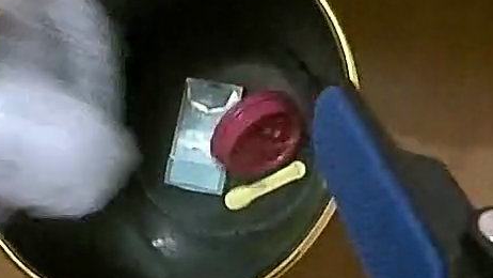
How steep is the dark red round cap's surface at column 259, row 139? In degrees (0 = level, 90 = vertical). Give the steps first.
Normal (right, down, forward): x=0.13, y=0.20, z=-0.97
Up: x=-0.18, y=-0.03, z=-0.98
Result: 22 deg

